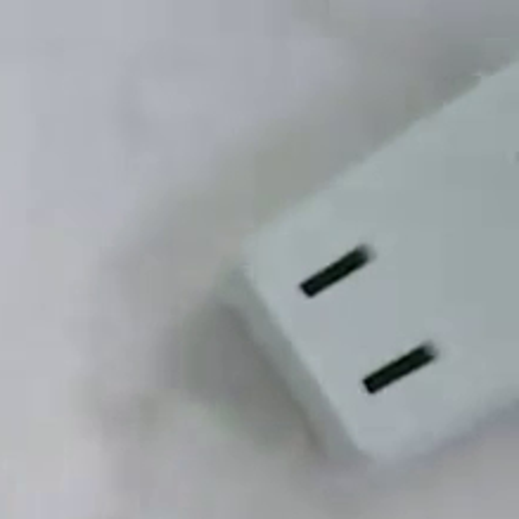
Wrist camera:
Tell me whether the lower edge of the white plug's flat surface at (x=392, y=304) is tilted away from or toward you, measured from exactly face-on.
Toward me.
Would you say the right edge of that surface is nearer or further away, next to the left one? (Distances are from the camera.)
Further away.
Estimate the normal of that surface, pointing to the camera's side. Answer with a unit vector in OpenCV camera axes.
[0.14, -0.23, -0.96]
